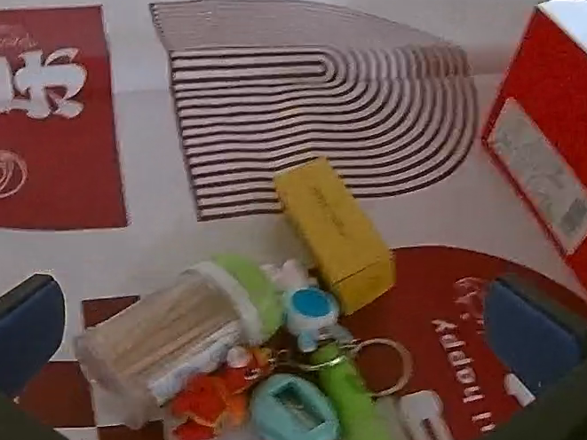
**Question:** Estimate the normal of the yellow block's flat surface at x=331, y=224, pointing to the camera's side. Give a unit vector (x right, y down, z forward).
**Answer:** [-0.12, -0.57, -0.81]

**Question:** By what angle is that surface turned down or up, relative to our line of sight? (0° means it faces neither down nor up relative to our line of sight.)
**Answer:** 34° up.

